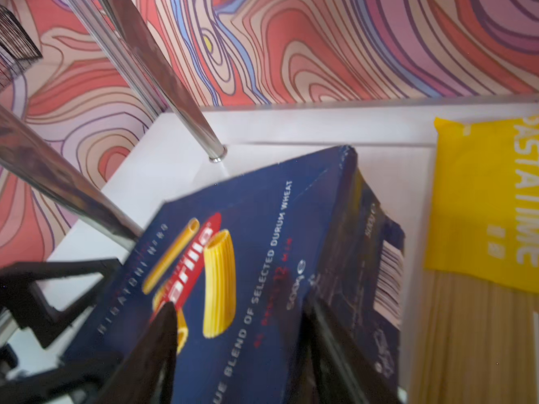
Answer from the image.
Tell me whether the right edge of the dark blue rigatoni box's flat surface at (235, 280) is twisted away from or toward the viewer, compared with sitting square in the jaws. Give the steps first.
Normal (right, down, forward): x=-0.63, y=-0.56, z=-0.54
Line between the fingertips: x=0.99, y=-0.01, z=0.12
Result: toward the viewer
